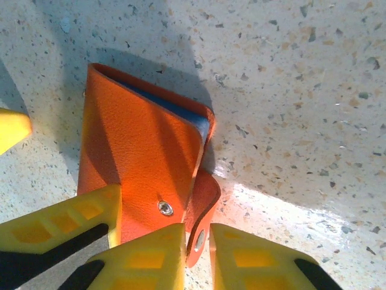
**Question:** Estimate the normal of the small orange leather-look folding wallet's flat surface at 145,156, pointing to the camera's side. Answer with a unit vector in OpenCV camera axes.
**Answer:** [-0.45, 0.29, -0.85]

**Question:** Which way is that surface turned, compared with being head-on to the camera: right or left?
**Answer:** left

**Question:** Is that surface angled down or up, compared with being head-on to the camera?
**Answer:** down

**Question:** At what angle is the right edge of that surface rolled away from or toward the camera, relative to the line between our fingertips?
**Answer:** 26 degrees toward

